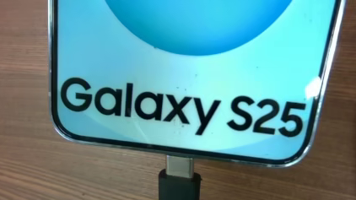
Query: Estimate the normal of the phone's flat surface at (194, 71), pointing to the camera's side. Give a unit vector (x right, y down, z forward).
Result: [-0.10, 0.03, -0.99]
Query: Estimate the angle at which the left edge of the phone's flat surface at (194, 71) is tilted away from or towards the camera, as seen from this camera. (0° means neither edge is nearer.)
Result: 2 deg away
